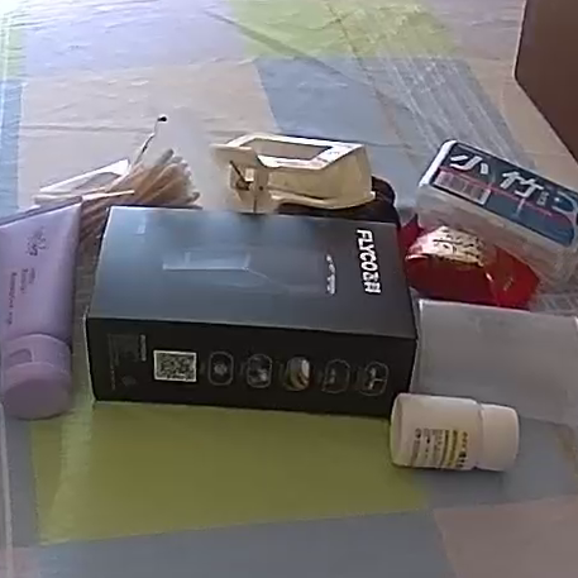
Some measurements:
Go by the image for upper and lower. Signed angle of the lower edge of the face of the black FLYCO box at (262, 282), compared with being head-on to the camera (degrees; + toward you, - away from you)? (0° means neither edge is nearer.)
52

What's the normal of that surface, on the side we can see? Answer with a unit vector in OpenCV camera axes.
x=0.09, y=-0.78, z=-0.62

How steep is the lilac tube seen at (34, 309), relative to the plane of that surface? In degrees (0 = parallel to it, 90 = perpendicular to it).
5°

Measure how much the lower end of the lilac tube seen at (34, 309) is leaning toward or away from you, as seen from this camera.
45° toward

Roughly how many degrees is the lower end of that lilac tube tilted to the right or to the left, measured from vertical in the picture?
1° left

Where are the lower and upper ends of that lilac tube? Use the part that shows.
(33, 418) and (36, 200)

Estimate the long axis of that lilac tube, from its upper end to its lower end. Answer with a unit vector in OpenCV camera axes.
x=0.15, y=0.70, z=-0.70

